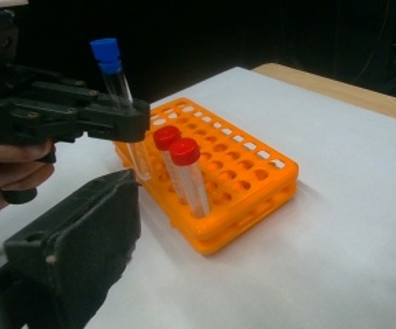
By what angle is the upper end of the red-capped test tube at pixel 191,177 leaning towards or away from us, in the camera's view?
Towards by 44 degrees
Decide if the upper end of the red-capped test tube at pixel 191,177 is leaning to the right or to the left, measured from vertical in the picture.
Left
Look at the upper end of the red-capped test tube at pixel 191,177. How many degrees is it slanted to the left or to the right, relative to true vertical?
Right by 1 degree
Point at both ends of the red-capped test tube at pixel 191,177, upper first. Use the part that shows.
180,138 and 202,217
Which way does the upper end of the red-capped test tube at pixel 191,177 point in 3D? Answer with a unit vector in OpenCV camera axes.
[-0.18, -0.74, -0.65]
